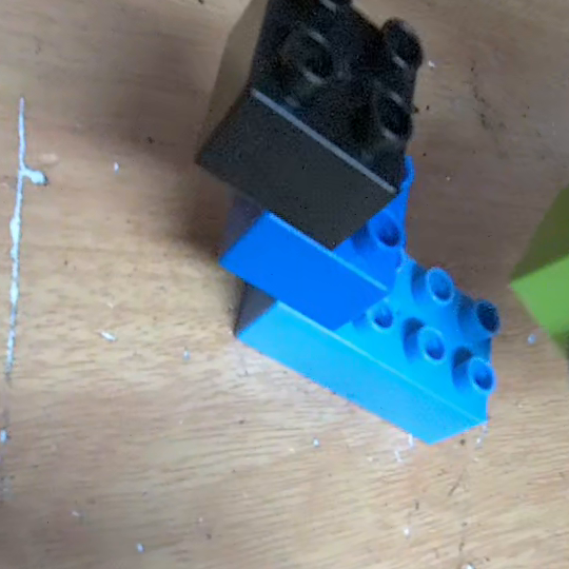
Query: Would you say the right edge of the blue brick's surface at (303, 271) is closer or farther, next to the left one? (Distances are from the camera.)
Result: Closer
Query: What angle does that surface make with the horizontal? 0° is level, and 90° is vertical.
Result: 89°
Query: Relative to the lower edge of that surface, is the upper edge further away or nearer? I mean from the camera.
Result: Nearer
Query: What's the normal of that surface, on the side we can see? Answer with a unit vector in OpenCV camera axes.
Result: [-0.15, 0.78, -0.60]
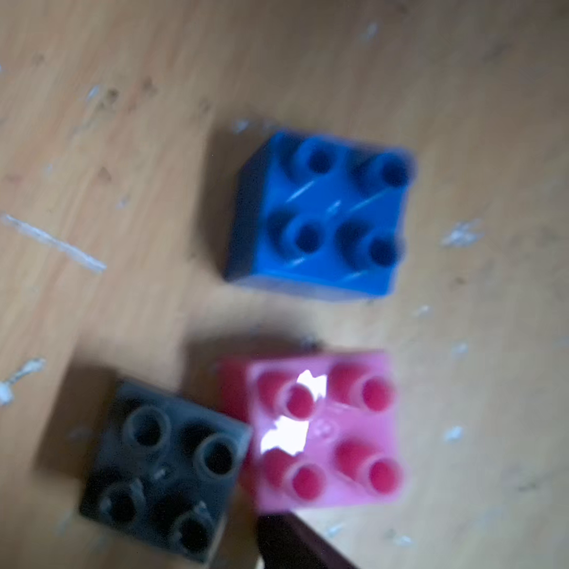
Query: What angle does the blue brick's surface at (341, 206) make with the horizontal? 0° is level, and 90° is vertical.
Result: 3°
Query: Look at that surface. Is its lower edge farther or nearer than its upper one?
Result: Nearer
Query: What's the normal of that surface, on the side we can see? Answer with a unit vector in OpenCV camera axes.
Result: [0.45, -0.12, -0.89]
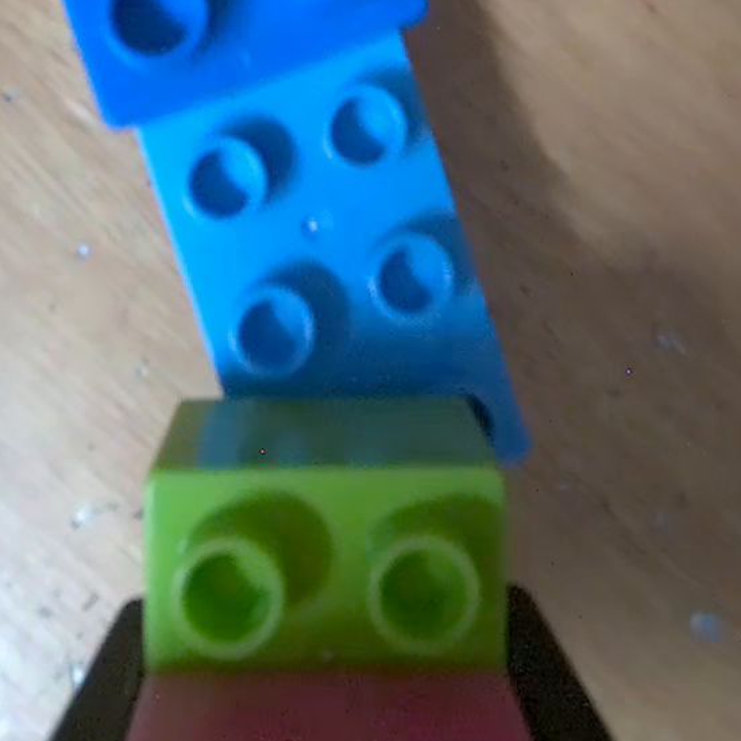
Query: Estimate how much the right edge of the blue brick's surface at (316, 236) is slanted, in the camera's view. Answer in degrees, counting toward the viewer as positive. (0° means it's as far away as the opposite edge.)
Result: -6
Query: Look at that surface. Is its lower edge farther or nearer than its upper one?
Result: Farther
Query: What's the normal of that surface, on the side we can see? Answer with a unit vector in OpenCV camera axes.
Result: [0.15, 0.30, -0.94]
